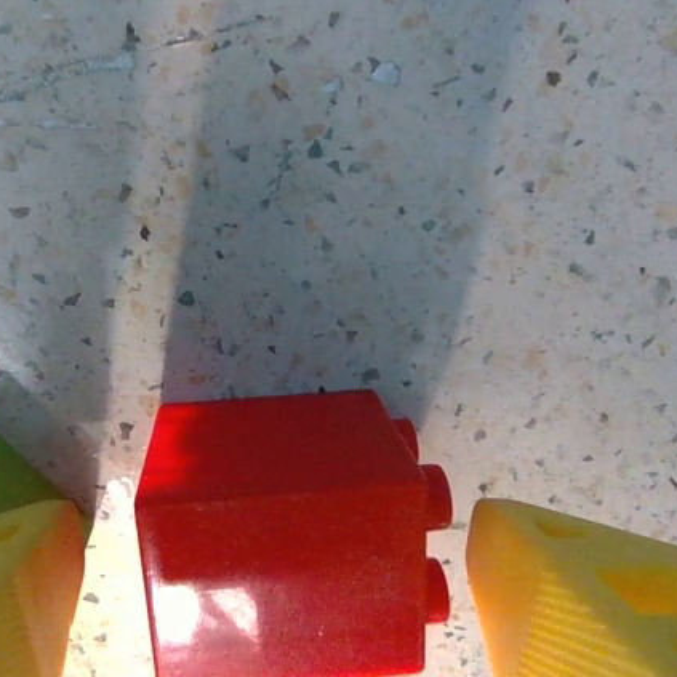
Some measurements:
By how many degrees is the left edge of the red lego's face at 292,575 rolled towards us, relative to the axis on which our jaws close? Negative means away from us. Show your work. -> Normal (right, down, forward): (0.16, 0.27, -0.95)
Line between the fingertips: (0.99, -0.01, 0.10)
Result: 3
